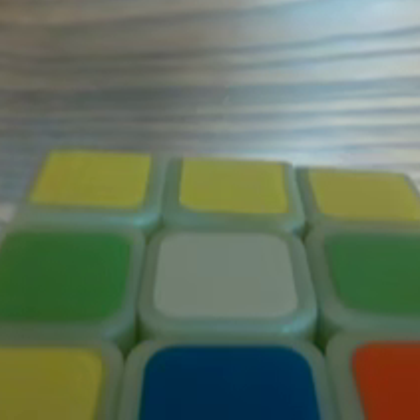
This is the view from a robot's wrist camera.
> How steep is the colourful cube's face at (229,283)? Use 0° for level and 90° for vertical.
81°.
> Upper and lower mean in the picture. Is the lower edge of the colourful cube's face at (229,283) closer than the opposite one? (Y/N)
Y
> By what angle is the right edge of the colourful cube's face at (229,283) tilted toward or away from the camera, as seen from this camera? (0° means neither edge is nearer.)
5° away from the camera.
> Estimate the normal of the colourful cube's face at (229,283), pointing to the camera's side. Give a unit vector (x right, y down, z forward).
[0.04, -0.79, -0.62]
